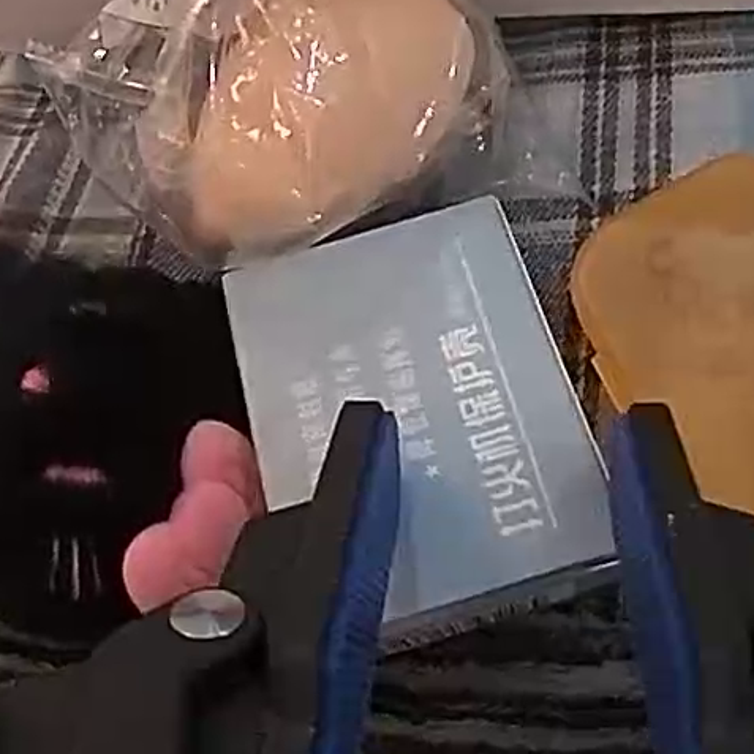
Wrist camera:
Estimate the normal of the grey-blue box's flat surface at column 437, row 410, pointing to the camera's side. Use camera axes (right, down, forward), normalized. x=-0.28, y=-0.47, z=-0.84
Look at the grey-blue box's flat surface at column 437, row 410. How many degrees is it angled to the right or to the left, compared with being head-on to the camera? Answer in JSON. {"direction": "left", "degrees": 15}
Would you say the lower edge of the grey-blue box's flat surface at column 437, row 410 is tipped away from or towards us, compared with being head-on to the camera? Towards
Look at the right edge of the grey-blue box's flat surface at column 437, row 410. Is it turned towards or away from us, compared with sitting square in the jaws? Towards
